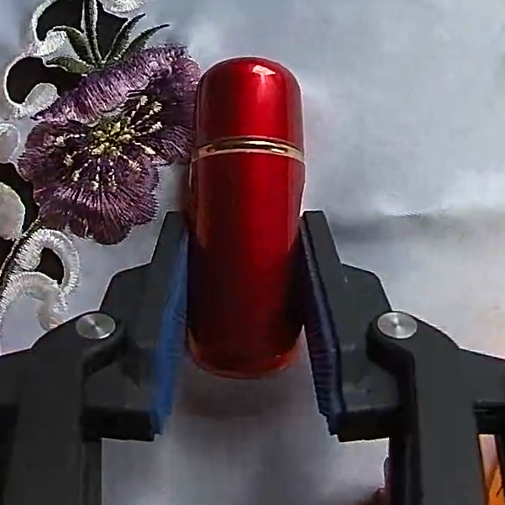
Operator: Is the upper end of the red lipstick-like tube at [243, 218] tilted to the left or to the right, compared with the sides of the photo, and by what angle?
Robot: 1 degree right
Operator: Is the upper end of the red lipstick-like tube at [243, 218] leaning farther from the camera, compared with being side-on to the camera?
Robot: yep
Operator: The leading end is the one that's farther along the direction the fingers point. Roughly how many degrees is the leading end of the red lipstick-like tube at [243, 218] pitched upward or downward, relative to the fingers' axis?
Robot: 53 degrees up
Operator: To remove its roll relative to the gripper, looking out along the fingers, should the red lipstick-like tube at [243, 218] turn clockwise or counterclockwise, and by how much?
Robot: turn it 1 degree CCW
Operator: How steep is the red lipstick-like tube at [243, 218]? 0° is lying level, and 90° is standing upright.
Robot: 3 degrees
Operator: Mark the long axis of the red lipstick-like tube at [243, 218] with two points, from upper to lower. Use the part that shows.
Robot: [245, 57] and [240, 378]
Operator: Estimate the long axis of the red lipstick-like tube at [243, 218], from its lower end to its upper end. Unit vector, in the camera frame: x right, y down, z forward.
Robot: x=0.01, y=-1.00, z=0.07
